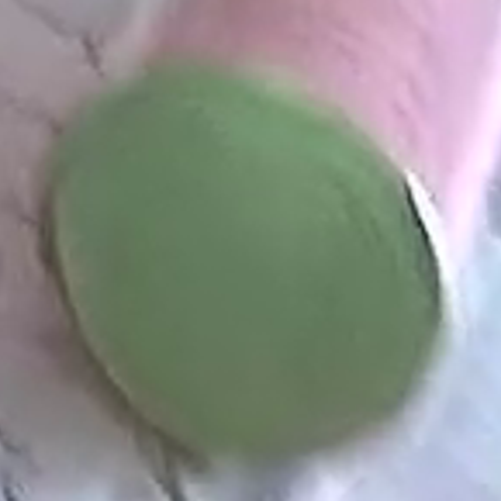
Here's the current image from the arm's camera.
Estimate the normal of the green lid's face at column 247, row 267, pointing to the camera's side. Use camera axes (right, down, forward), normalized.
[-0.20, 0.45, -0.87]
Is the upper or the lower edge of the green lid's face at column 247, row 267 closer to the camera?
The upper edge.
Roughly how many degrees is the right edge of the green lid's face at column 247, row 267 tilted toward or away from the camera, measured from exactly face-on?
13° toward the camera.
